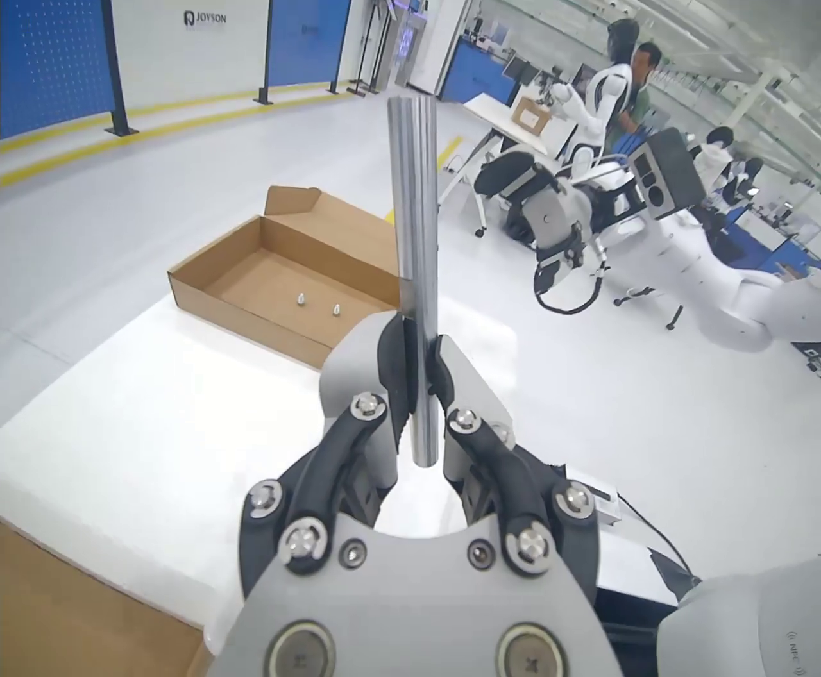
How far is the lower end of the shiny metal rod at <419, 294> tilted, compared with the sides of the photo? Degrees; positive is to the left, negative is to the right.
-2
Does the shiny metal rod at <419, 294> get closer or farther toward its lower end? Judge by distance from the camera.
farther
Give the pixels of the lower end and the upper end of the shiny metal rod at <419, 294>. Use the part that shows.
<427, 467> and <411, 95>
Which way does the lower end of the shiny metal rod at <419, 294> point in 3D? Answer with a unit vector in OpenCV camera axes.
x=0.05, y=0.92, z=0.40
